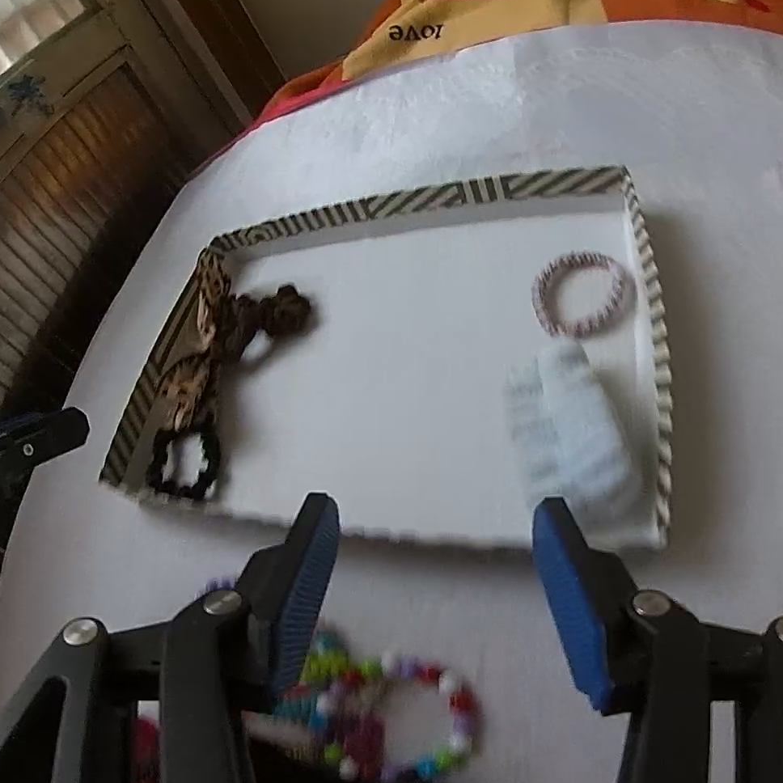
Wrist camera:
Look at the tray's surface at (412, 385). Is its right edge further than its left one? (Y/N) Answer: N
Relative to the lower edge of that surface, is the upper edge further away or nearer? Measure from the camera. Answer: further away
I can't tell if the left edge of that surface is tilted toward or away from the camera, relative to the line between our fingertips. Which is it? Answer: away
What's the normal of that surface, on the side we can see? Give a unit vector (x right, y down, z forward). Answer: x=-0.38, y=-0.50, z=-0.78
